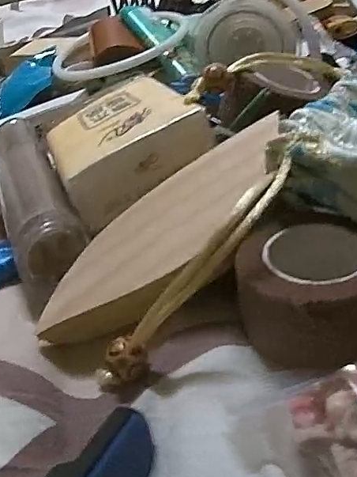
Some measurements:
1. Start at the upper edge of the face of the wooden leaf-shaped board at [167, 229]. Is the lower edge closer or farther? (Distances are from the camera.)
Closer.
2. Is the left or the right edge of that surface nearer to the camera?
Right.
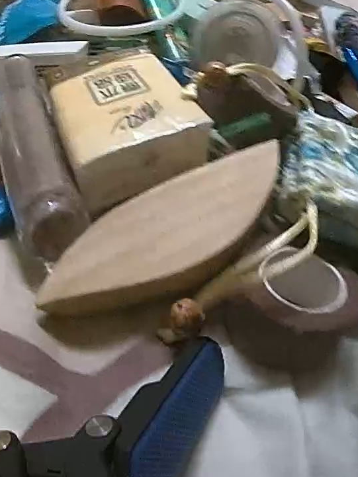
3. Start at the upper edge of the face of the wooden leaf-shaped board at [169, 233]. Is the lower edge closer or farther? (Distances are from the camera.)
Closer.
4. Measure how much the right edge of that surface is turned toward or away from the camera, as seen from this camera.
Toward by 6 degrees.
